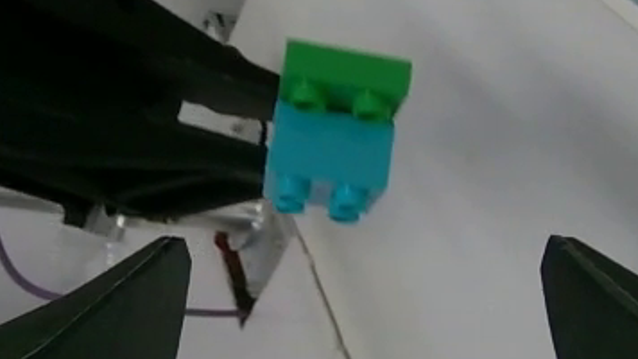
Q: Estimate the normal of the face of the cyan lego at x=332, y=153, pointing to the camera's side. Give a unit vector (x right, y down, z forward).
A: x=-0.10, y=-0.13, z=-0.99
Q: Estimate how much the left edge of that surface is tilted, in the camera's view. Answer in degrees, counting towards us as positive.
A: -5
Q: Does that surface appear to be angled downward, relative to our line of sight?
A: no
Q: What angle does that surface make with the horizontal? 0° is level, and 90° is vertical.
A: 54°
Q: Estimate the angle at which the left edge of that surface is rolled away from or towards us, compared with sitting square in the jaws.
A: away by 2°
